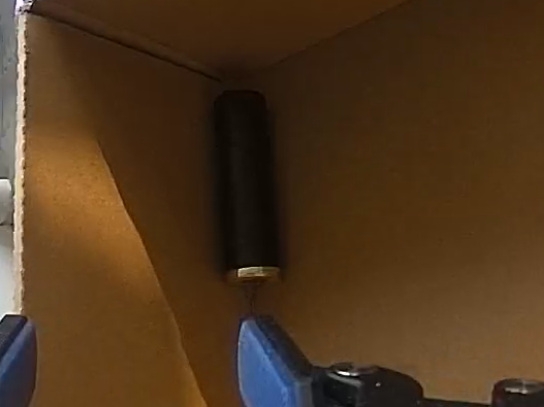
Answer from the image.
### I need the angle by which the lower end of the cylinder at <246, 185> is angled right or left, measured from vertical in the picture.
Right by 5 degrees.

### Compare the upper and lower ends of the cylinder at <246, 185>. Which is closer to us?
Lower.

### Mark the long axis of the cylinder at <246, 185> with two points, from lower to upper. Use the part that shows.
<254, 281> and <237, 90>

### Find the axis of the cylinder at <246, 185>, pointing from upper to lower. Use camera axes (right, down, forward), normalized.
(0.09, 0.94, -0.33)

